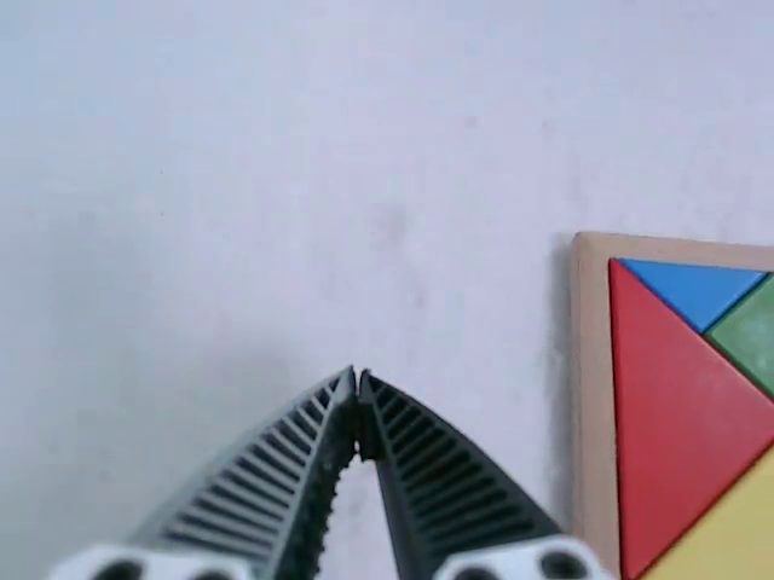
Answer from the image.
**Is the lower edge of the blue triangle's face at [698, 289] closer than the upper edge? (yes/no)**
Yes.

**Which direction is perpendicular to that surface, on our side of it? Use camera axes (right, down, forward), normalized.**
(-0.02, -0.43, -0.90)

